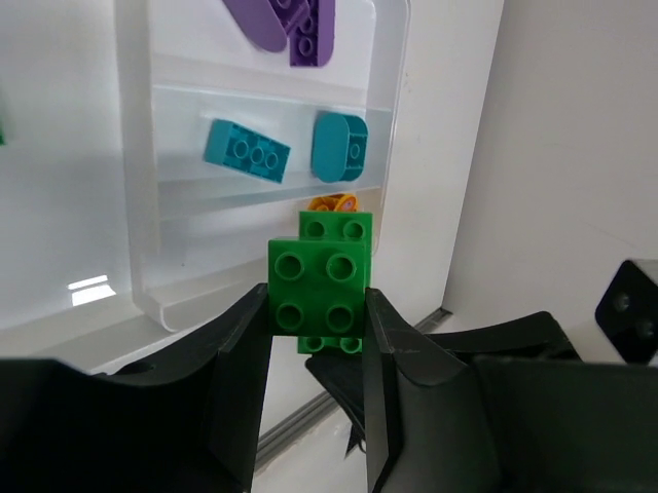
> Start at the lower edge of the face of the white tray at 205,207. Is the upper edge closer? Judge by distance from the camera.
yes
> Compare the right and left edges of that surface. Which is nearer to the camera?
left
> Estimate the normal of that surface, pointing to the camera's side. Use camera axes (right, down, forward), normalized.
(0.78, 0.27, -0.57)
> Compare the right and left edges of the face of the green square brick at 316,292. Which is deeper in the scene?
left
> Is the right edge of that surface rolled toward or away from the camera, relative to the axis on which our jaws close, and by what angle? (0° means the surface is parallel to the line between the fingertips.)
7 degrees toward
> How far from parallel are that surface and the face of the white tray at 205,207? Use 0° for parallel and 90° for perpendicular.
63 degrees
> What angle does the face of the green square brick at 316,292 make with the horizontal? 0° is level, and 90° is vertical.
63 degrees
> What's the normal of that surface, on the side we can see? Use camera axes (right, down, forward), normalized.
(-0.12, -0.05, -0.99)
